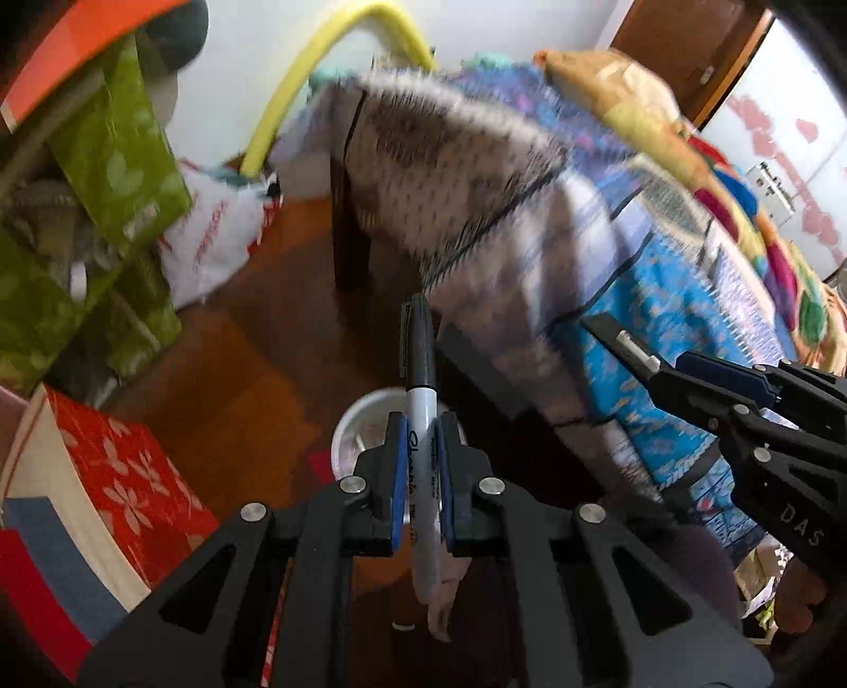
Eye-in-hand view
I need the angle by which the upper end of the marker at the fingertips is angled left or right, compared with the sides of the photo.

2° left

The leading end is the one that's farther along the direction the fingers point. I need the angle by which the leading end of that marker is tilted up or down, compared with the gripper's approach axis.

45° up

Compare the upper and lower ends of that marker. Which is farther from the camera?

the upper end

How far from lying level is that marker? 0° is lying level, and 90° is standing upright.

6°

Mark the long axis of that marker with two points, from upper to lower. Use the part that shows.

(416, 293) and (429, 603)

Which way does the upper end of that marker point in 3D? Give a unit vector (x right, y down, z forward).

[-0.04, -0.87, 0.48]

